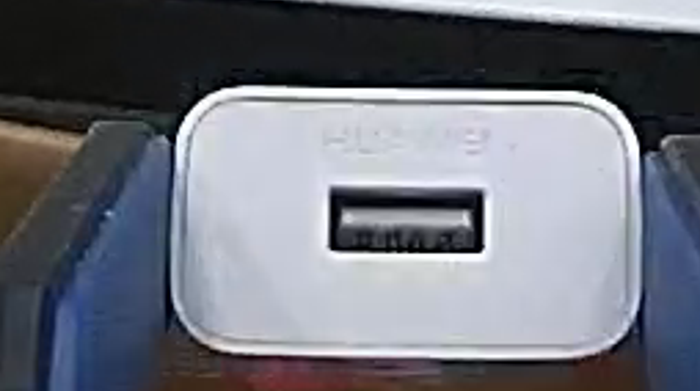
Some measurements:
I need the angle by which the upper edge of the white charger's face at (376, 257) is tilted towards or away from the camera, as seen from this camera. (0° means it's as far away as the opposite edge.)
7° towards the camera
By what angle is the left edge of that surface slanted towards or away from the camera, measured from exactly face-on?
2° away from the camera
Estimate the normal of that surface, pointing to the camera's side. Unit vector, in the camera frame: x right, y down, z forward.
(-0.04, 0.10, -0.99)
